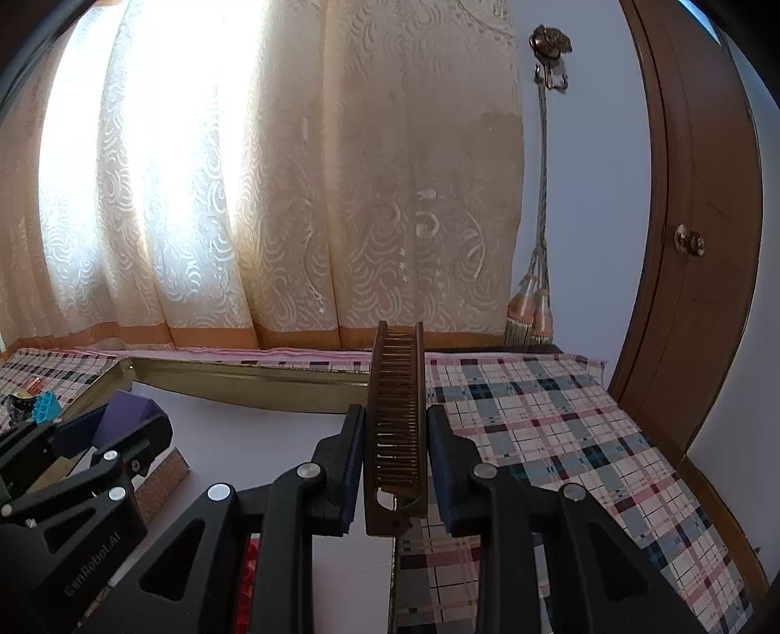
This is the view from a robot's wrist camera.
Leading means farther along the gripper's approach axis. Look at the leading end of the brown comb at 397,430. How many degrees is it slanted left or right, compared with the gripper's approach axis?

2 deg right

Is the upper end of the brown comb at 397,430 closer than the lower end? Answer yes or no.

no

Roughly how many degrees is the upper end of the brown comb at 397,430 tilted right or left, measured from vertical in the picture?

2 deg right

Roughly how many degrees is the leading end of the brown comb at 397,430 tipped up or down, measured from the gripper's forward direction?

37 deg up

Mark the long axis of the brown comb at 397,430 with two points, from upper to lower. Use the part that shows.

400,321 and 393,536

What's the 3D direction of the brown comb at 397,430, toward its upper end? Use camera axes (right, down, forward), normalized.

(0.04, -0.74, 0.67)

